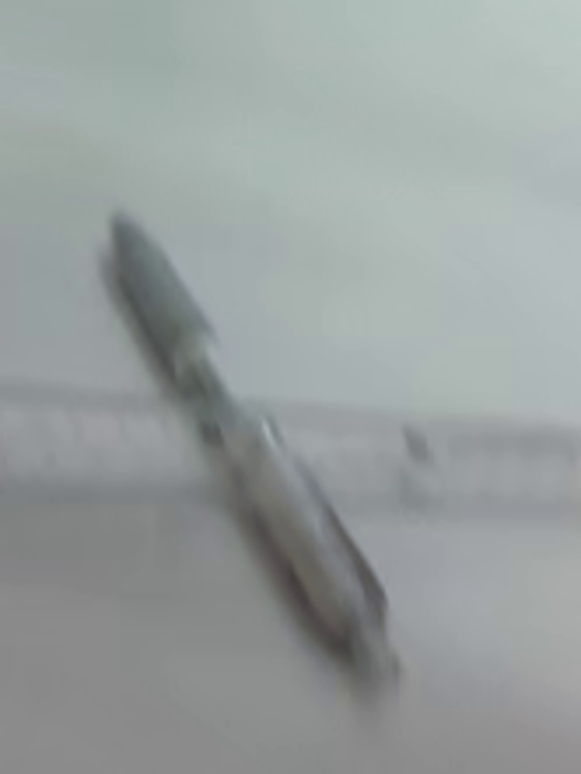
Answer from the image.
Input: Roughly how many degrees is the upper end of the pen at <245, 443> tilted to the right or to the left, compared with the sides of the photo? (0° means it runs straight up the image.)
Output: left by 32°
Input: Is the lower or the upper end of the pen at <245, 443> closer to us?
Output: lower
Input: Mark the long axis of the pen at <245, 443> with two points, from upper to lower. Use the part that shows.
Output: <107, 225> and <392, 676>
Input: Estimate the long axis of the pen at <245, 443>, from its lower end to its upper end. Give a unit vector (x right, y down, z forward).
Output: x=-0.39, y=-0.56, z=0.73
